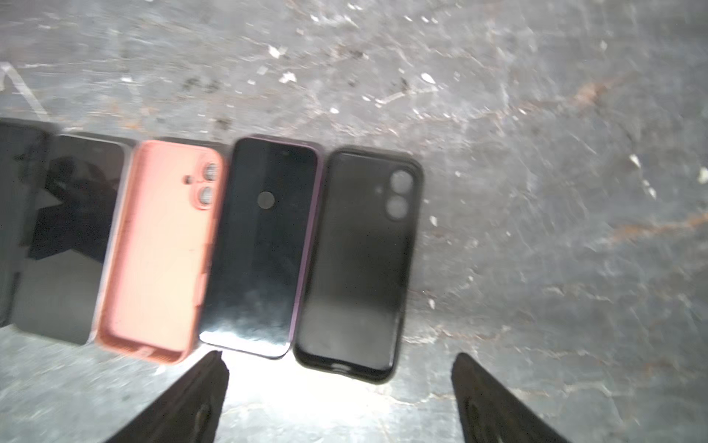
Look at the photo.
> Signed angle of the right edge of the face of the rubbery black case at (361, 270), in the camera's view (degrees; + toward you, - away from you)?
-3
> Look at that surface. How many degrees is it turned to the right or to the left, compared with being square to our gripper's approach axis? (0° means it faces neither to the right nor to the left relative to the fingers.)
Left by 2 degrees
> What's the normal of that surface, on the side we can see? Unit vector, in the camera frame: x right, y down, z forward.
[0.02, -0.10, -1.00]
